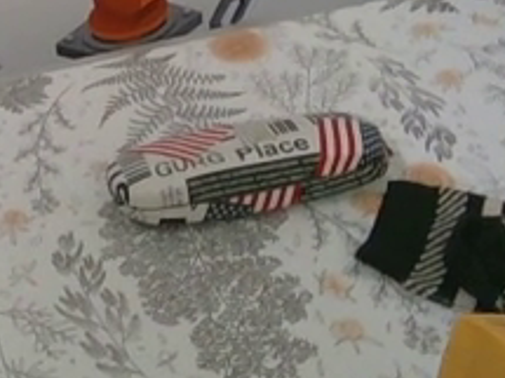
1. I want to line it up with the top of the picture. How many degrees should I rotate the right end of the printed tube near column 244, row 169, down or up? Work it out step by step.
Ends: right column 387, row 145; left column 109, row 192
Result: Turn it down by 10 deg.
